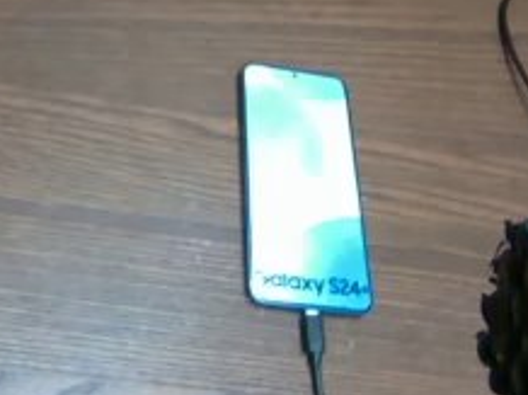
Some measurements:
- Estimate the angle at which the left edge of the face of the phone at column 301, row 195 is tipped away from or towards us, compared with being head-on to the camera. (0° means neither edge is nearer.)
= 24 degrees towards.
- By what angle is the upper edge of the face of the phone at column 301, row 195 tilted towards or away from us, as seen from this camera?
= 23 degrees away.
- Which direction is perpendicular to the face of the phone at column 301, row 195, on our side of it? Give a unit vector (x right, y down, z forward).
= [0.34, -0.35, -0.87]
